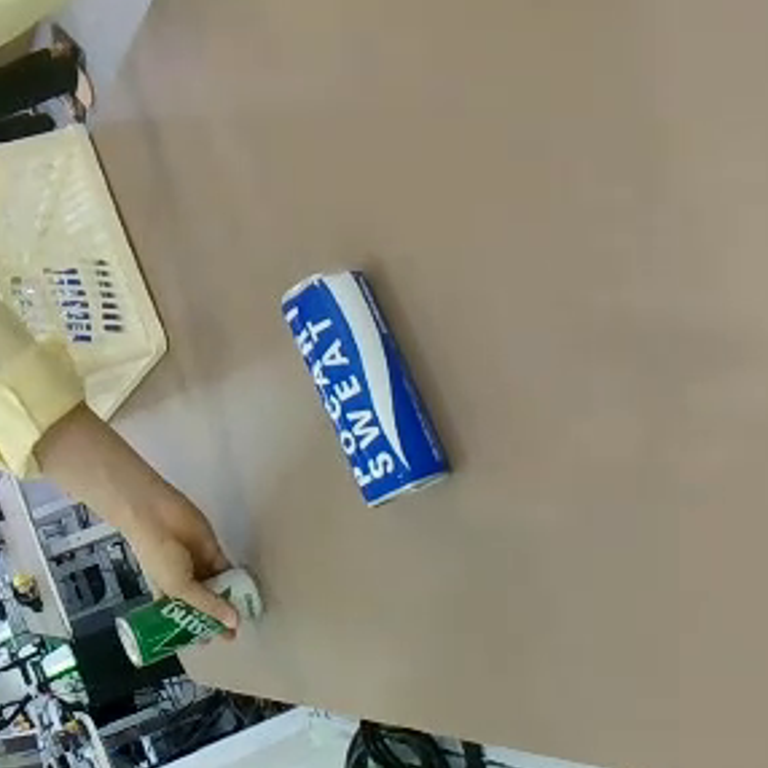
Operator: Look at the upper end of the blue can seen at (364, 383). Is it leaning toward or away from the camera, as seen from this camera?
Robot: Away from the camera
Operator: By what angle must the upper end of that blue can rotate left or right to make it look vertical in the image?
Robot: Turn it right by 23°
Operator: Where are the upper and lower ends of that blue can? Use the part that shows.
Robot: (317, 275) and (409, 491)
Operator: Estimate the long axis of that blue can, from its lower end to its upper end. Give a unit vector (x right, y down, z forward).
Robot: (-0.38, -0.91, 0.16)
